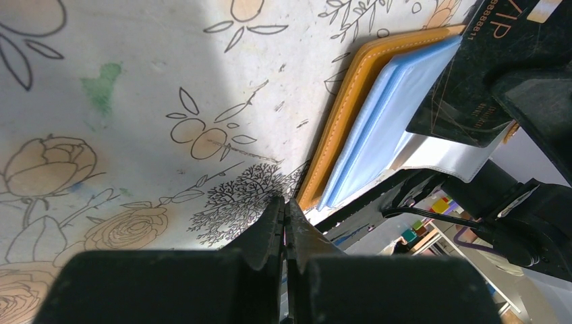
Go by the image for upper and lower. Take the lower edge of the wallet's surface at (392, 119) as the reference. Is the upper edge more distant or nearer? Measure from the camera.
nearer
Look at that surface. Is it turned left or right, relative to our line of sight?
right
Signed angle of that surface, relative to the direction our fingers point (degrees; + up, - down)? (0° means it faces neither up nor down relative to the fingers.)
-5
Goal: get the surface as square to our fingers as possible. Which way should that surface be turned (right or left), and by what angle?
turn it left by 41 deg
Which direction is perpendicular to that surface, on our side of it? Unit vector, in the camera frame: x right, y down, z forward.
(0.65, 0.62, -0.45)
